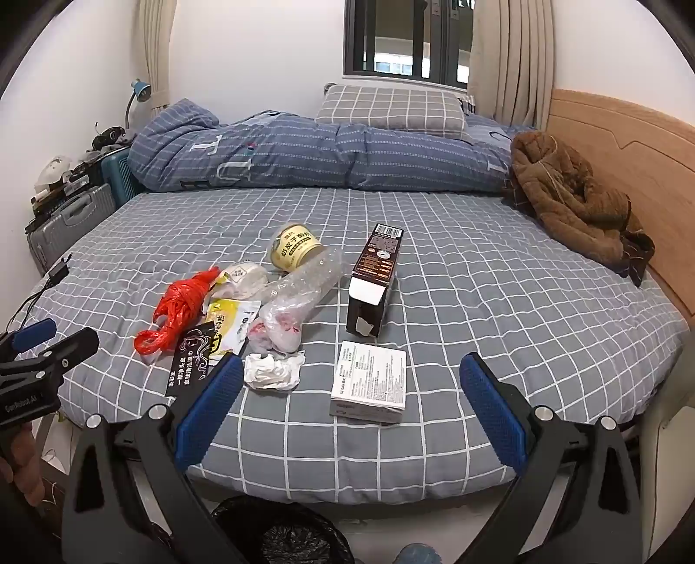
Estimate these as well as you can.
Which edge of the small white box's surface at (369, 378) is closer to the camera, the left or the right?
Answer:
The left edge.
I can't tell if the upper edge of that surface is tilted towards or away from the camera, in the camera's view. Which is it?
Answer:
Away from the camera.
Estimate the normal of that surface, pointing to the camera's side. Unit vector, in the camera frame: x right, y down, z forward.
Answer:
(0.11, -0.79, -0.60)
